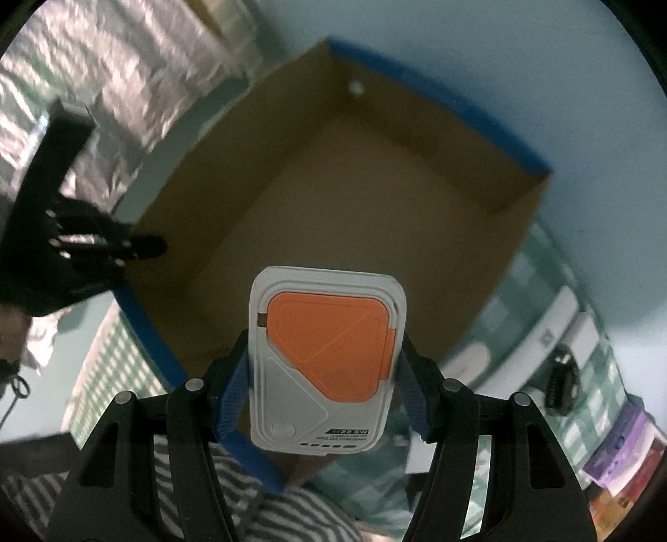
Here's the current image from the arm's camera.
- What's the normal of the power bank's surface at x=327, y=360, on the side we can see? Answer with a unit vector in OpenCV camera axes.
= (0.04, 0.03, -1.00)
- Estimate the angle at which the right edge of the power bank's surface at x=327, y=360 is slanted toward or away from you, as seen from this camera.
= 1 degree away from me
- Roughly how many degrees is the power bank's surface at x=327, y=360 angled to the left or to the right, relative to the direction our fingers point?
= 1 degree to the right
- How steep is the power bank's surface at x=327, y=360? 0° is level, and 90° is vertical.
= 12 degrees
